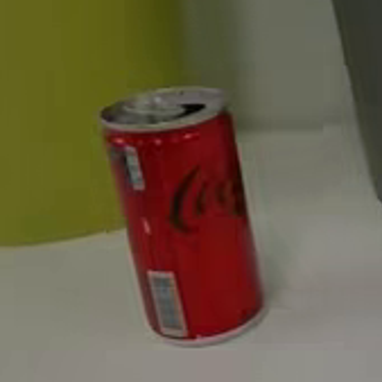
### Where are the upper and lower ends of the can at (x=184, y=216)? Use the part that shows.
(x=161, y=89) and (x=208, y=342)

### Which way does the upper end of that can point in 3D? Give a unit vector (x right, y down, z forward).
x=-0.15, y=-0.91, z=-0.38

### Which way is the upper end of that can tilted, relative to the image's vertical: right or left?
Left.

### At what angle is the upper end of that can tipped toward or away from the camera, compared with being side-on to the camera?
Toward the camera by 24 degrees.

